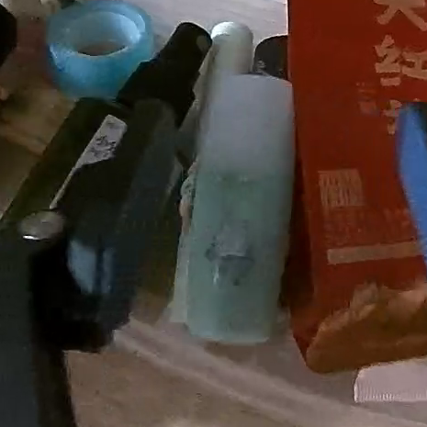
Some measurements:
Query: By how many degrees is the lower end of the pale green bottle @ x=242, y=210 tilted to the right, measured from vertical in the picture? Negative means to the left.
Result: -4
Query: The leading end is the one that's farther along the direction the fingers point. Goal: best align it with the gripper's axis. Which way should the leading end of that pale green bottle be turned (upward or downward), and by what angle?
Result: turn it 42° downward
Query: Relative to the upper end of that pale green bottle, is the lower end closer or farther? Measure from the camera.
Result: closer
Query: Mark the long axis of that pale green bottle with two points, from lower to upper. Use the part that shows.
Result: x=232, y=344 and x=253, y=74
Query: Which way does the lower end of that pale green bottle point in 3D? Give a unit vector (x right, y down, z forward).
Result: x=-0.10, y=0.98, z=-0.15
